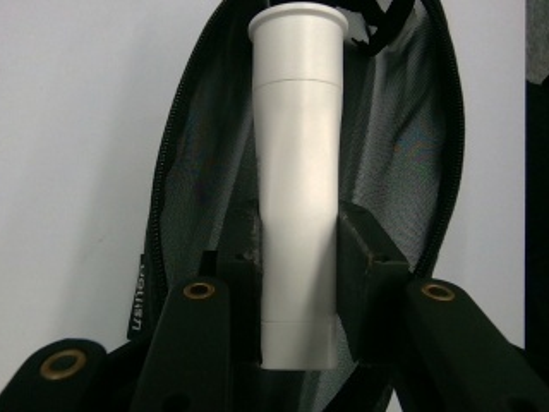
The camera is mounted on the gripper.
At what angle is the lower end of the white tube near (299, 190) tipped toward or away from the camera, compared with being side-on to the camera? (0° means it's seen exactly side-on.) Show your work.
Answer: Ends: lower (296, 371); upper (301, 2)
Axis, upper to lower (right, down, forward): [-0.02, 1.00, -0.03]
Result: 5° toward
